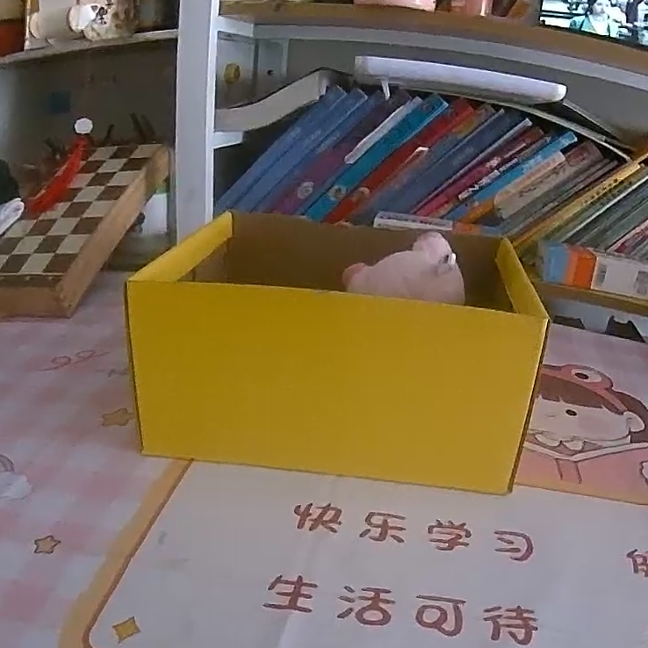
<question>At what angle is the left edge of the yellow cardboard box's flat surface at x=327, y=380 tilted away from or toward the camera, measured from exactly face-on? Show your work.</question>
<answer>Normal (right, down, forward): [-0.14, 0.35, -0.92]
Result: Away from the camera by 9°</answer>
